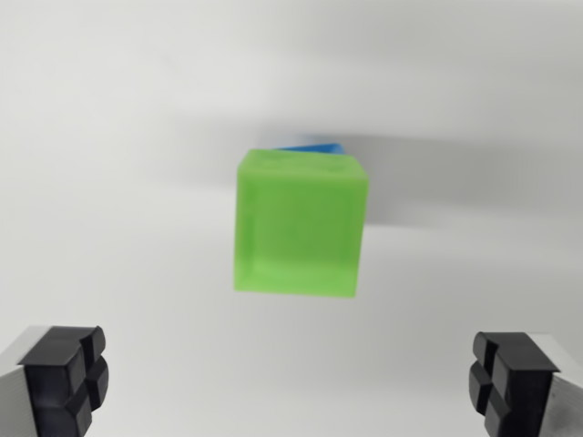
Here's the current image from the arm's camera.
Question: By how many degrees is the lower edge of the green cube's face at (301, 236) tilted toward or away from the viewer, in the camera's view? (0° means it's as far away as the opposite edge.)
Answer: Away by 19 deg

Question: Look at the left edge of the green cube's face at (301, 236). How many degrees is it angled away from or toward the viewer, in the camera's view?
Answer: Toward by 3 deg

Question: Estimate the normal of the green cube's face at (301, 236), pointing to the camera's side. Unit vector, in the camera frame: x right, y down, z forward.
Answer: [0.03, 0.29, -0.96]

